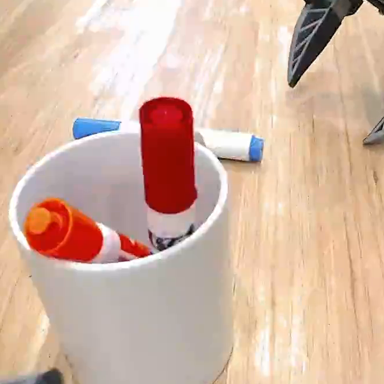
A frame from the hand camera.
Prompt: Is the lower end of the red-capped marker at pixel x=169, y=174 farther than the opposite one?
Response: Yes

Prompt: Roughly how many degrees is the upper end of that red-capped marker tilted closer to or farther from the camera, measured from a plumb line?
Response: Closer to the camera by 12°

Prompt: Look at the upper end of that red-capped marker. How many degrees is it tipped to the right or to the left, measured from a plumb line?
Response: To the right by 2°

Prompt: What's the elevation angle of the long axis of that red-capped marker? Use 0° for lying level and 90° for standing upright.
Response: 77°

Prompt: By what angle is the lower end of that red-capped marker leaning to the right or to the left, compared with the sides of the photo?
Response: To the right by 4°

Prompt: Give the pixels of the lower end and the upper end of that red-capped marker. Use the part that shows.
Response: x=174, y=250 and x=164, y=97

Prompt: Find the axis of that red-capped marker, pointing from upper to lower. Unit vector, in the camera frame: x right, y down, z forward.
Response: (0.01, 0.62, 0.78)

